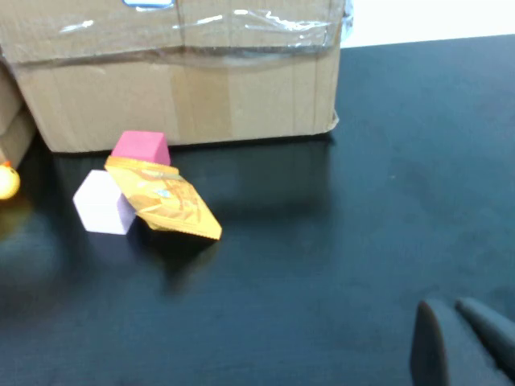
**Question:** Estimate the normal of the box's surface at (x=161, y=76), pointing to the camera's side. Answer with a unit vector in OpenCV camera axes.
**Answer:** [0.05, 0.71, -0.71]

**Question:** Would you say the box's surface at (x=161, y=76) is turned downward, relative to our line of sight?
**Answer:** yes

